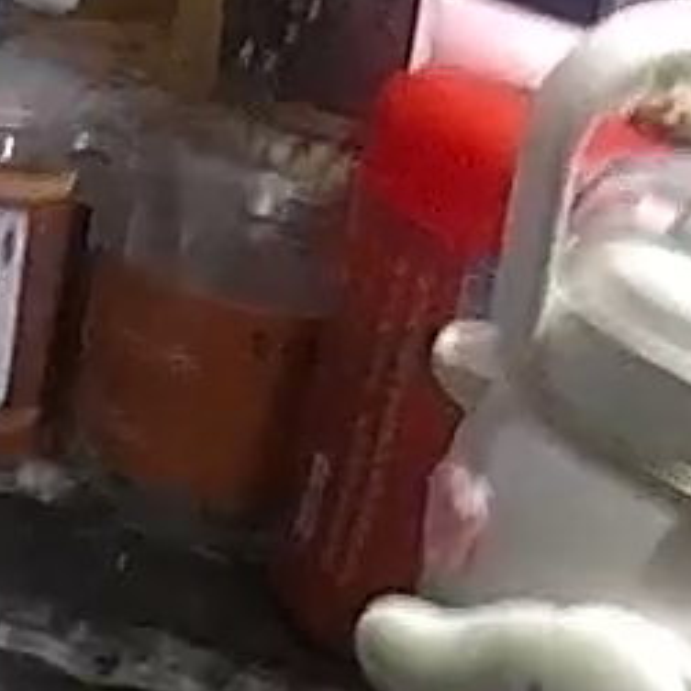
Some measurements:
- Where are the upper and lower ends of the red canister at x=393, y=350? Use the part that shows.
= x=451, y=59 and x=316, y=639
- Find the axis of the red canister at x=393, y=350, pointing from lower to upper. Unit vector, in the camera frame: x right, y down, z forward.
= x=0.26, y=-0.94, z=-0.23
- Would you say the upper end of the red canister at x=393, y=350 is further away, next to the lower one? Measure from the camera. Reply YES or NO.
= NO
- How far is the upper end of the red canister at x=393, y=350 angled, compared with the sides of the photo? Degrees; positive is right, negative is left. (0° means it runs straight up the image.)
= 13
